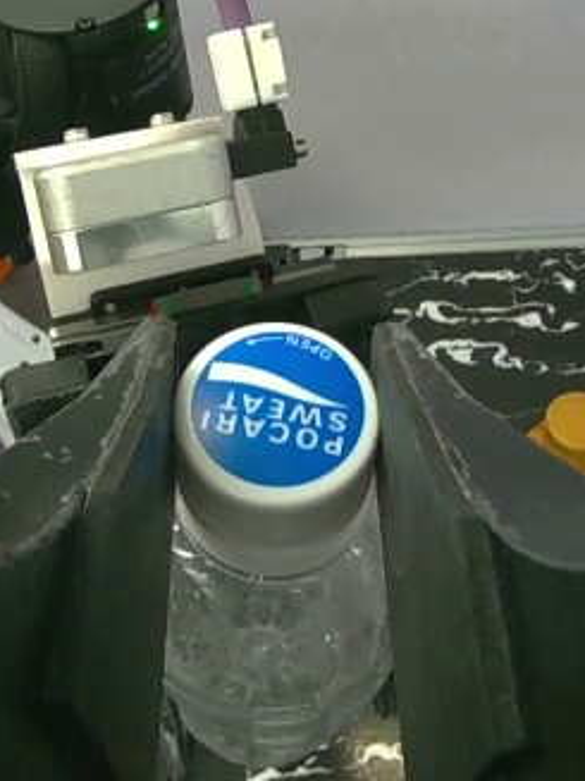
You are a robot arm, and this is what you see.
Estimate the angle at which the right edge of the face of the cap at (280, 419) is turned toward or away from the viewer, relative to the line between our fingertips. away by 3°
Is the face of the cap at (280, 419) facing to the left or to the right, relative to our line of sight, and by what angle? right by 2°
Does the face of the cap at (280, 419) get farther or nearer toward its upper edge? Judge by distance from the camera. farther
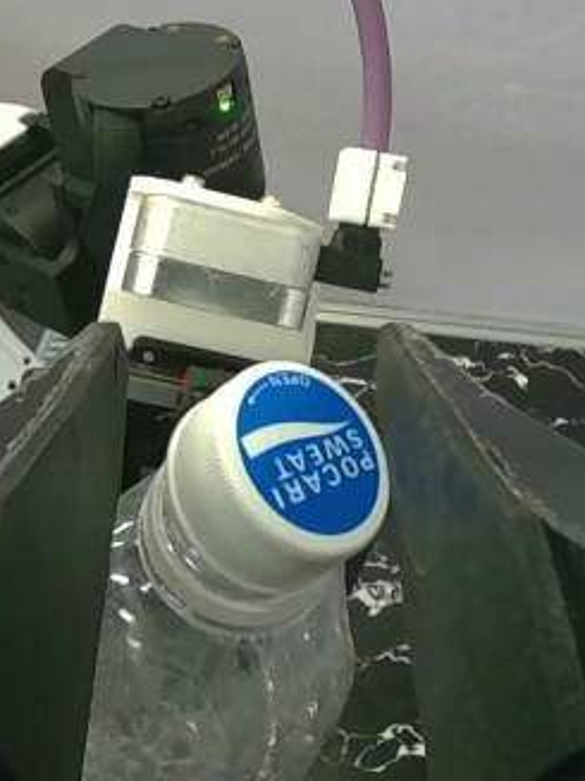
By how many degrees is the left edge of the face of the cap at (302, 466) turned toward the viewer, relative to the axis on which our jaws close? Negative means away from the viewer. 17
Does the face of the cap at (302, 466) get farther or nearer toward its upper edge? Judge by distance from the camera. farther
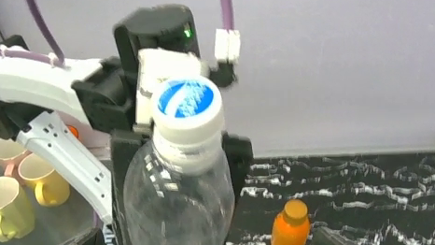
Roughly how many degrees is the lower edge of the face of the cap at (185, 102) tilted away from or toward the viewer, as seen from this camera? toward by 42°
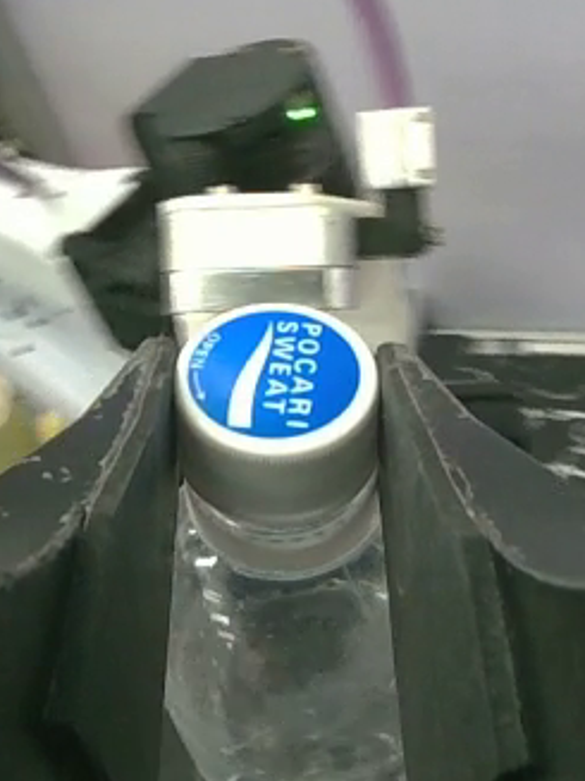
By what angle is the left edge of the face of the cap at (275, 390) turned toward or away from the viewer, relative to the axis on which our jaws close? away by 1°
